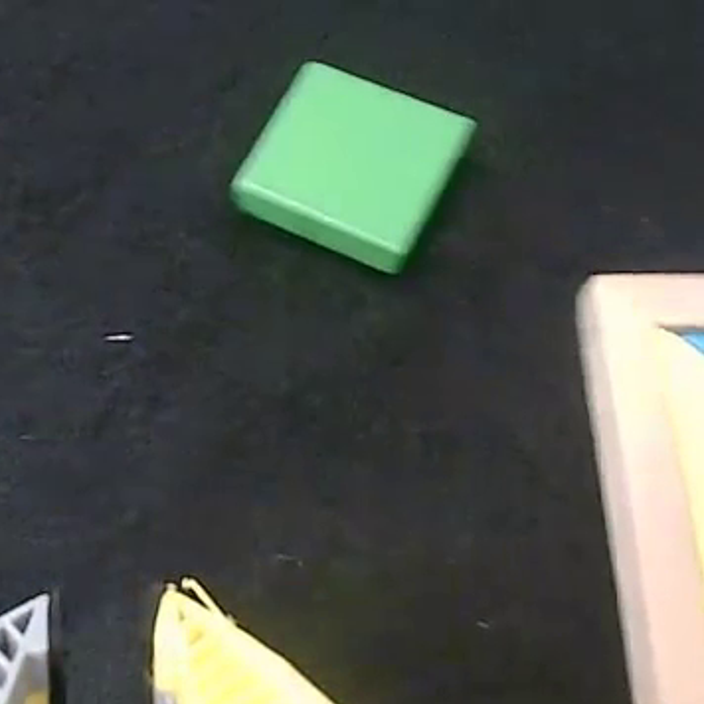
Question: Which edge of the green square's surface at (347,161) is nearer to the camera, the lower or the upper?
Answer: The lower edge.

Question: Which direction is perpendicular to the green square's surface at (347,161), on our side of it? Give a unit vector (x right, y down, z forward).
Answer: (0.16, -0.42, -0.90)

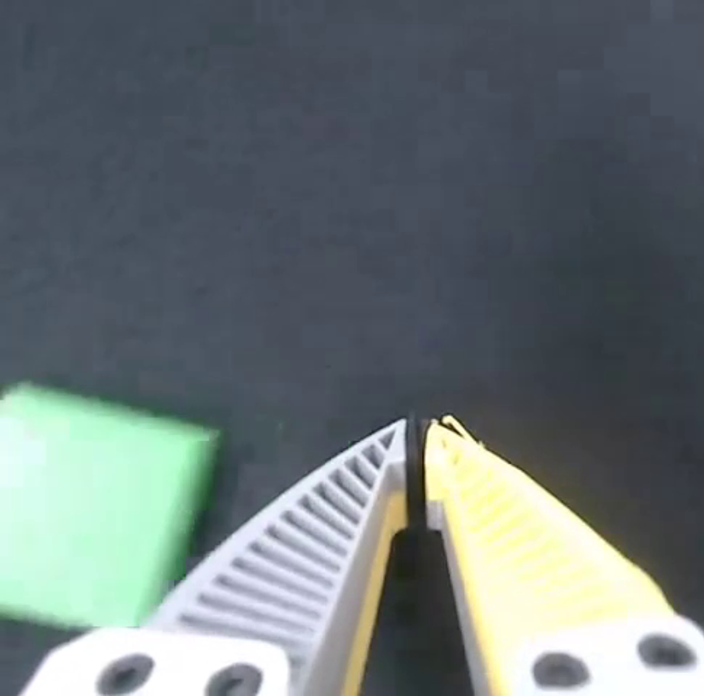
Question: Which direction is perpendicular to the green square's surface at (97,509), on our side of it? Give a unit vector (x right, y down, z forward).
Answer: (0.01, -0.26, -0.97)

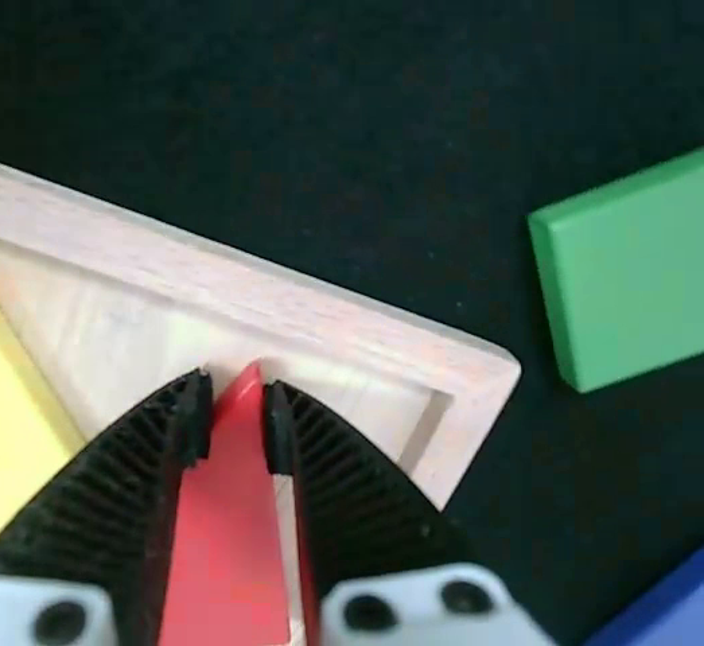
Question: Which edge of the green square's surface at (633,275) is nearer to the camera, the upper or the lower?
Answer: The upper edge.

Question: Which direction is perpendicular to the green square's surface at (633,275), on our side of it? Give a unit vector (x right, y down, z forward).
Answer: (0.19, 0.36, -0.92)

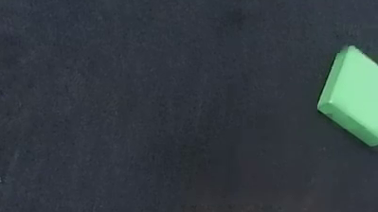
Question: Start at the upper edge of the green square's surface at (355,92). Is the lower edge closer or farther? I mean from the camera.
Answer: Closer.

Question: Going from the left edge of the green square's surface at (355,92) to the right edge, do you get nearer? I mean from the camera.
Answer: No.

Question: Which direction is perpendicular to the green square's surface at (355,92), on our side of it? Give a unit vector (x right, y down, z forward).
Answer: (0.45, -0.34, -0.82)

